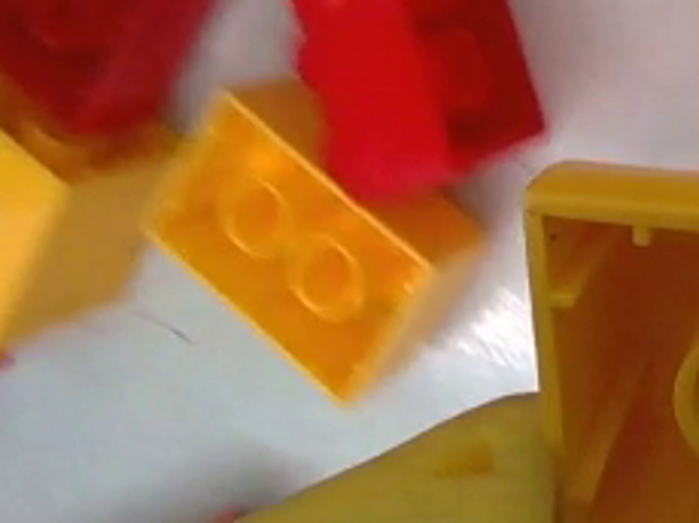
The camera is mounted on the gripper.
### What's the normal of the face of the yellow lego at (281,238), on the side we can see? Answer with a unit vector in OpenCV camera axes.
x=-0.53, y=0.24, z=-0.82

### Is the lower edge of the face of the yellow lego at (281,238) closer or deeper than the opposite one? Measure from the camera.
deeper

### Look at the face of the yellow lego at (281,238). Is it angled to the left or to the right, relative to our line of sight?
left

